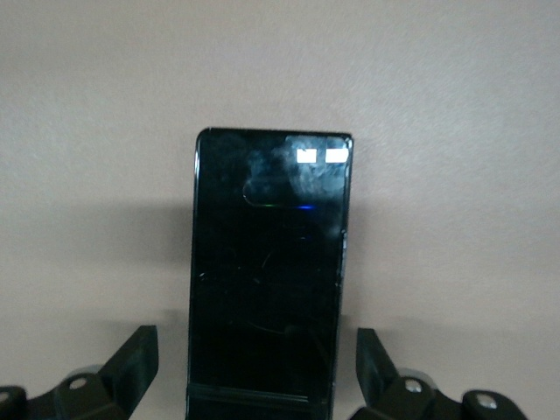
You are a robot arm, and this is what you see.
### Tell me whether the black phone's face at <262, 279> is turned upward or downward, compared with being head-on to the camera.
Downward.

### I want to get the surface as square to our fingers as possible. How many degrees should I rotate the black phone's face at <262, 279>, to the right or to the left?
Turn it to the right by 5 deg.

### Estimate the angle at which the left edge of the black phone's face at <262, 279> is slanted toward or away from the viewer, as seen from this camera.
Away from the viewer by 9 deg.

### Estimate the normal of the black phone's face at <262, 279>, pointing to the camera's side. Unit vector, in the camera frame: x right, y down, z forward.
x=-0.09, y=0.07, z=-0.99

